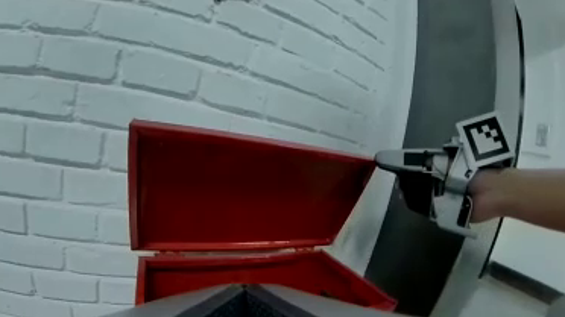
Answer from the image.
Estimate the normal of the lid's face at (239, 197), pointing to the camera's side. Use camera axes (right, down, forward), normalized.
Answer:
(0.43, 0.44, -0.79)
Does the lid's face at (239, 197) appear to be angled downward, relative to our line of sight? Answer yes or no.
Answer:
Yes
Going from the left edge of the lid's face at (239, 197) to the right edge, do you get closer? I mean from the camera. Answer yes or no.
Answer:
No
